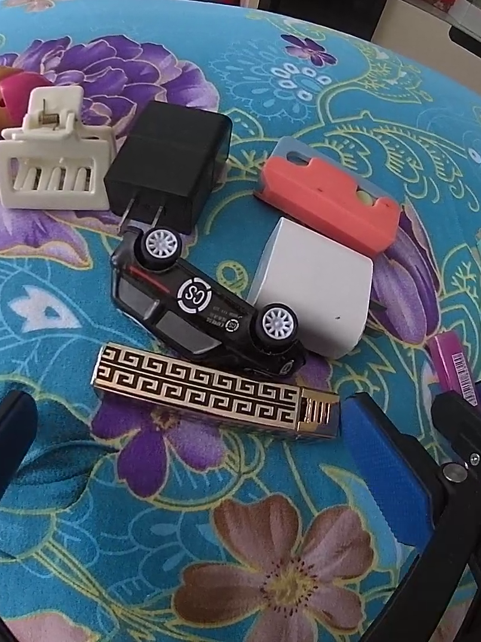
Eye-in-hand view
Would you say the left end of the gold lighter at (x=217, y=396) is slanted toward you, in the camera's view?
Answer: Yes
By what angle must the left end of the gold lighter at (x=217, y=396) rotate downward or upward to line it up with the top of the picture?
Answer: Turn it downward by 13°
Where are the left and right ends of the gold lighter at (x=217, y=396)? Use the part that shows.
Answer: (x=95, y=363) and (x=339, y=421)
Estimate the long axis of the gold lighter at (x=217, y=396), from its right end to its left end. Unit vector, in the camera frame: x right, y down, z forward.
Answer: [-0.94, -0.26, -0.20]
